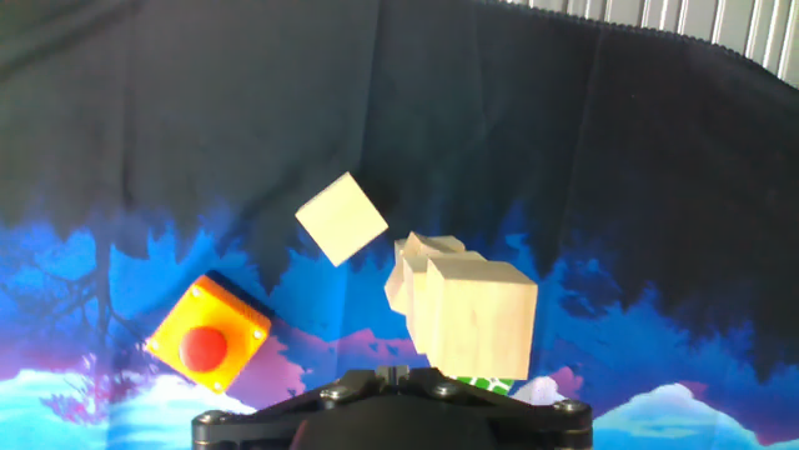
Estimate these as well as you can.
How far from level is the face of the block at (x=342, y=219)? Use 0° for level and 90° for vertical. 6°
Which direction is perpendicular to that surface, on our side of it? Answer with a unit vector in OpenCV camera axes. [0.01, 0.13, -0.99]
